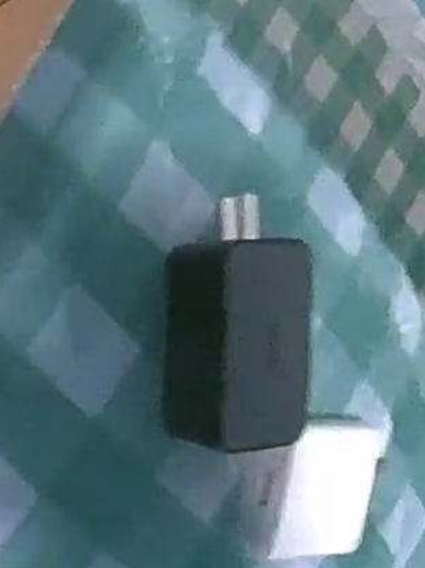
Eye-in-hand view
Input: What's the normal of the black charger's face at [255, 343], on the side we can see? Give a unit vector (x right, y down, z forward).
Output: [0.57, 0.00, -0.82]
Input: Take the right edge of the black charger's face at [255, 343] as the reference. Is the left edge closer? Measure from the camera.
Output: yes
